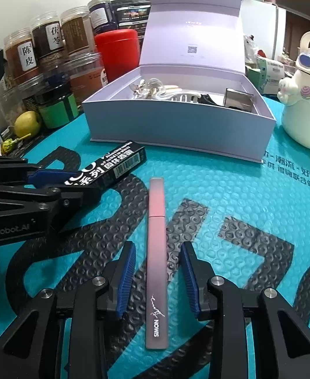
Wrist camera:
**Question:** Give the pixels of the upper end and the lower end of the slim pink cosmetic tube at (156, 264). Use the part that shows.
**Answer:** (157, 177) and (156, 350)

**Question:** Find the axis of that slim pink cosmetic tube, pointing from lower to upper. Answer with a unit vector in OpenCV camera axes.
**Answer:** [0.01, -0.78, 0.63]

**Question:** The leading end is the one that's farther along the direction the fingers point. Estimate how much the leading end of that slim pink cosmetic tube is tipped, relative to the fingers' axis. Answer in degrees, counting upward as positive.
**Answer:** 39

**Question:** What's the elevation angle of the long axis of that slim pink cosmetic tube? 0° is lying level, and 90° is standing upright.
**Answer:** 2 deg

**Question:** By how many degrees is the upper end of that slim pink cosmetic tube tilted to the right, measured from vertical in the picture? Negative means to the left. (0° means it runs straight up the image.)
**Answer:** 0

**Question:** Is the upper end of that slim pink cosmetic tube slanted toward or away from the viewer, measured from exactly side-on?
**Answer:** Away

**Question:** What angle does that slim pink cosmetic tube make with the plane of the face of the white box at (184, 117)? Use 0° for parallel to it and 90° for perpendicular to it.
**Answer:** 75 deg

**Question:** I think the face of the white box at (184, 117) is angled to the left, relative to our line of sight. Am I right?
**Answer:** Yes

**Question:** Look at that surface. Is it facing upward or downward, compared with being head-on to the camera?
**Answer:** Down

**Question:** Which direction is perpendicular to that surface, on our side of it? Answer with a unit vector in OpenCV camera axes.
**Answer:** [-0.26, 0.72, -0.64]

